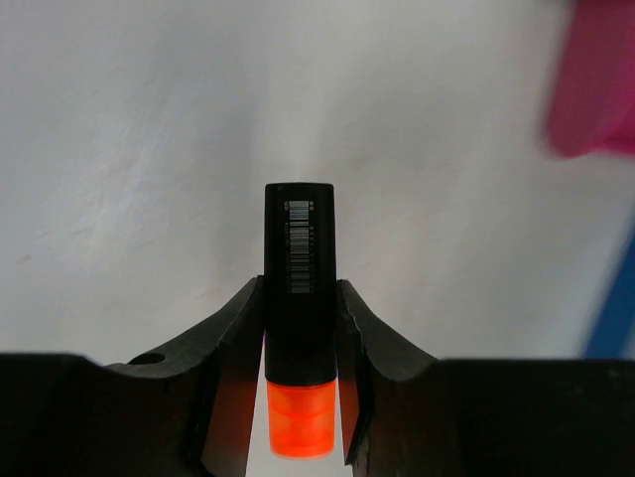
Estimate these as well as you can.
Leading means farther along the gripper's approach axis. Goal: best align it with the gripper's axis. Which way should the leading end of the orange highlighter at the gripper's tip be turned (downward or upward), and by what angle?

Turn it downward by 42 deg

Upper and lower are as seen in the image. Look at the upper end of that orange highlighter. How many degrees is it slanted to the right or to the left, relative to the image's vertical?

0 deg

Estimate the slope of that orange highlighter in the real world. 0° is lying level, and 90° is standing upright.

10 deg

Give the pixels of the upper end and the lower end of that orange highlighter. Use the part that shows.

(300, 183) and (302, 459)

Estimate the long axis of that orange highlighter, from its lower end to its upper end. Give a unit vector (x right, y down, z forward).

[0.00, -1.00, -0.04]

